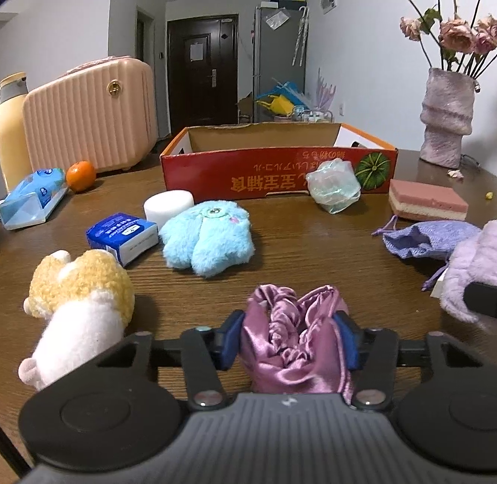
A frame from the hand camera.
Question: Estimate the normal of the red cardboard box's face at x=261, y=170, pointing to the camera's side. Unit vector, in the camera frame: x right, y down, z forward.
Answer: (0.08, 0.57, -0.82)

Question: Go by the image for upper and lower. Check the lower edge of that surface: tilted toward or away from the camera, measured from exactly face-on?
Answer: Away

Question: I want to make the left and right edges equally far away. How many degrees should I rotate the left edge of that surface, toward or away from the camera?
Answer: Turn it 7 degrees away from the camera

